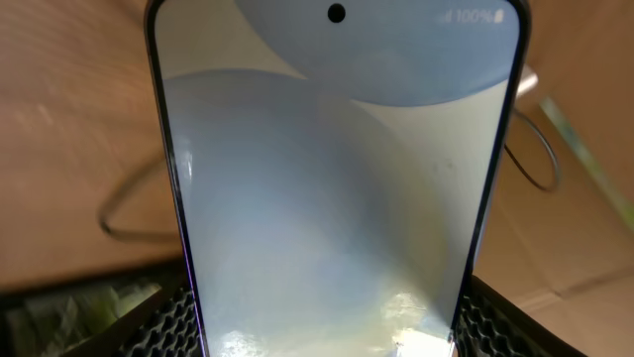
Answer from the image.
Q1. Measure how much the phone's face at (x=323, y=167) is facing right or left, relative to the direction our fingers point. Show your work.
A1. Normal (right, down, forward): x=-0.02, y=0.37, z=-0.93
Fingers: x=0.01, y=-0.44, z=0.90
Result: left by 1 degree

